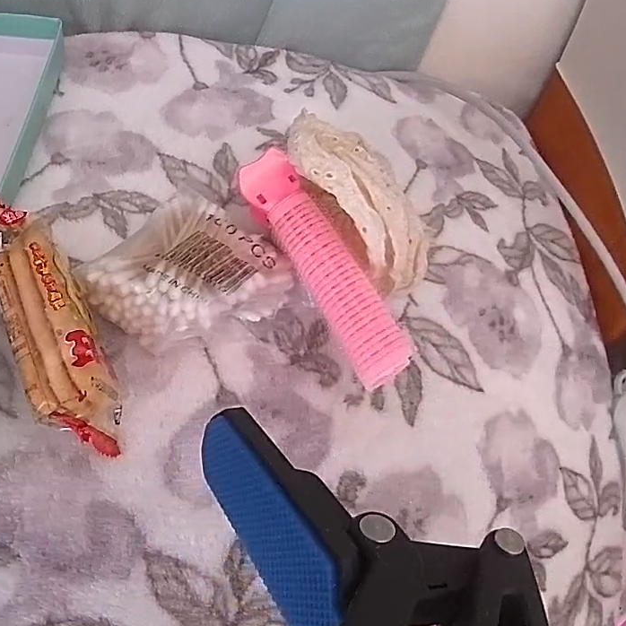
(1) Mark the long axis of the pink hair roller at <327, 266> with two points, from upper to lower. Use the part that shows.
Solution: <253, 158> and <390, 379>
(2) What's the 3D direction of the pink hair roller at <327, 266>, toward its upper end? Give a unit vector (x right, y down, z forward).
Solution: [-0.49, -0.81, 0.33]
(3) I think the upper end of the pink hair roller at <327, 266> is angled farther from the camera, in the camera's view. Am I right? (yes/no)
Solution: Yes.
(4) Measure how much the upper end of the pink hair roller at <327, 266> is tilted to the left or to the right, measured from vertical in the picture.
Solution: To the left by 32°.
